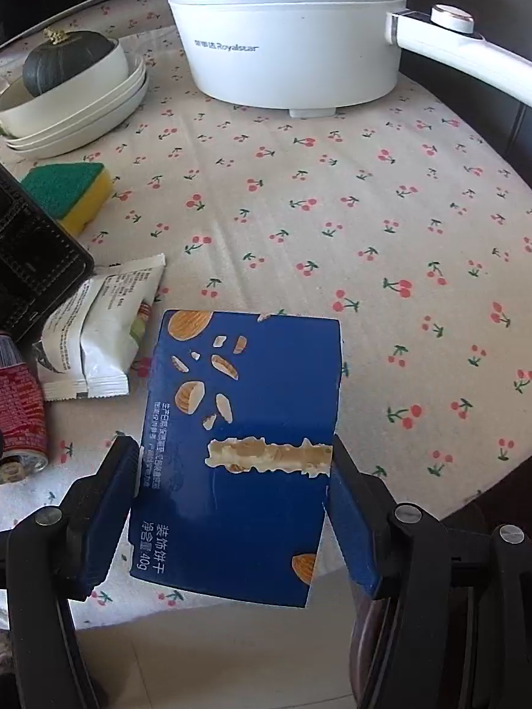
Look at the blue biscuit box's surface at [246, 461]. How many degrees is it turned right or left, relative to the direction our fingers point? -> 10° left
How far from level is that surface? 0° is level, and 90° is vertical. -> 14°
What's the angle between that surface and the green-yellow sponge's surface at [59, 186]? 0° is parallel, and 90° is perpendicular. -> 12°
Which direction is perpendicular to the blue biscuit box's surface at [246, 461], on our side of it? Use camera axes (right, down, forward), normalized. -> x=-0.06, y=-0.17, z=-0.98
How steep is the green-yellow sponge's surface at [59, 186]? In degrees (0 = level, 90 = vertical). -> 2°
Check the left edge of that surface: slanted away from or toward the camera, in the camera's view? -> Away from the camera
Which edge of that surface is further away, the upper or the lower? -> The upper edge
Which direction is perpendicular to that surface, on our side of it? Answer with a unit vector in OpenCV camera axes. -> x=-0.09, y=-0.37, z=-0.92
